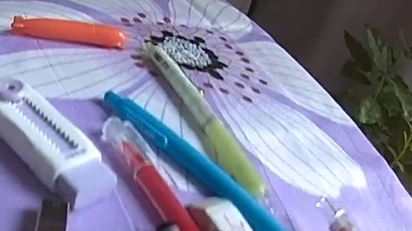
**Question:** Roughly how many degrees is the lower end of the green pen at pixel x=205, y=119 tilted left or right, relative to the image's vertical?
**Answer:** 35 degrees right.

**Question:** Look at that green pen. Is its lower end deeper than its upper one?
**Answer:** No.

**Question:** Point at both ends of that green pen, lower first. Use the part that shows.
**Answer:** x=258, y=201 and x=146, y=42

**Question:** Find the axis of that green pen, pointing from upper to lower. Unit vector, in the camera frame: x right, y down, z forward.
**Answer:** (0.45, 0.65, -0.61)

